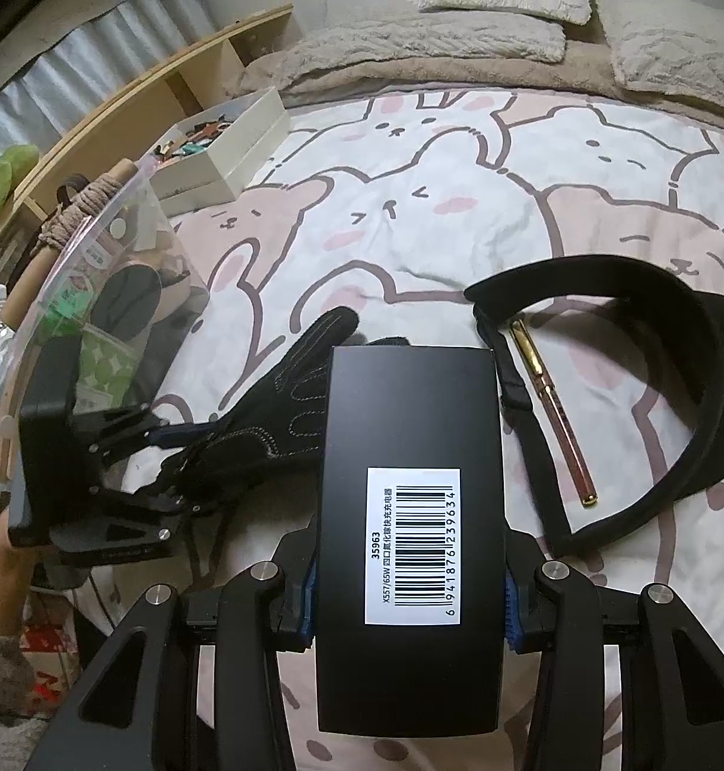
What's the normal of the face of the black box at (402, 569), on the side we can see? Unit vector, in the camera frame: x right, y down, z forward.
[-0.07, -0.38, -0.92]
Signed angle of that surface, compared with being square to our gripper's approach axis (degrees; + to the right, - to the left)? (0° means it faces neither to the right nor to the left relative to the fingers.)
3
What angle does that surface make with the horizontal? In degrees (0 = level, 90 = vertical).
18°
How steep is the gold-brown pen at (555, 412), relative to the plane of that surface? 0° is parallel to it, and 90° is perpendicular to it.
7°
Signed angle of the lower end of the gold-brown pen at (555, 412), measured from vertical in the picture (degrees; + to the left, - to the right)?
-23
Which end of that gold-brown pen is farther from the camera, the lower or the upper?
Upper
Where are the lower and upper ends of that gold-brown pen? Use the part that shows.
(591, 506) and (512, 320)
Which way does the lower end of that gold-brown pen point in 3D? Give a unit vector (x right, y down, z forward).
[0.19, 0.85, -0.50]
